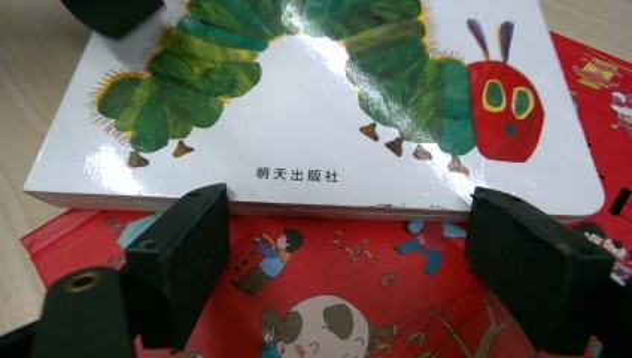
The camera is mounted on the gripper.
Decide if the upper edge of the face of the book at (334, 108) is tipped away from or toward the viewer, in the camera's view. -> Away from the viewer
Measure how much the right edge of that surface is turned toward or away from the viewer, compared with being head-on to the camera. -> Away from the viewer by 5°
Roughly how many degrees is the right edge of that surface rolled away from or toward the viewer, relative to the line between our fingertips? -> Away from the viewer by 1°
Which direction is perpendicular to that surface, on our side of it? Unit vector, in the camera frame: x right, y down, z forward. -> x=0.02, y=-0.38, z=-0.92
